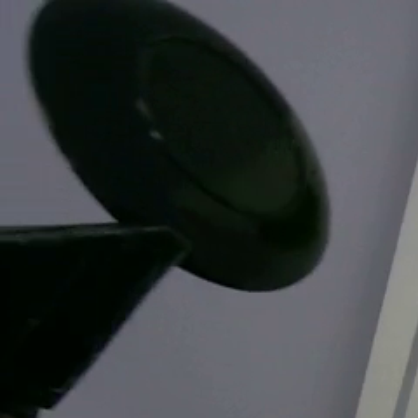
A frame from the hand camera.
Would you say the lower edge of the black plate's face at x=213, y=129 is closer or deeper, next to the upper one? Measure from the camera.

Closer

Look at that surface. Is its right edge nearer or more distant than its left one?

More distant

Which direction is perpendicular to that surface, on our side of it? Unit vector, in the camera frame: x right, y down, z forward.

[0.49, -0.38, -0.79]

